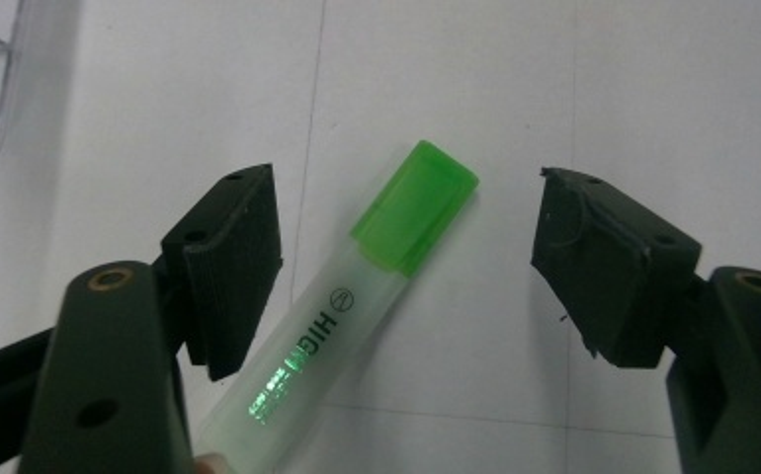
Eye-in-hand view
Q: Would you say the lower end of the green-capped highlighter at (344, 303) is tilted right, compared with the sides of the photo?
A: no
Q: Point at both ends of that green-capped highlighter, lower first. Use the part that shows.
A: (219, 468) and (452, 160)
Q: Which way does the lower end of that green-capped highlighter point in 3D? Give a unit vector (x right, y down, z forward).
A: [-0.60, 0.79, -0.08]
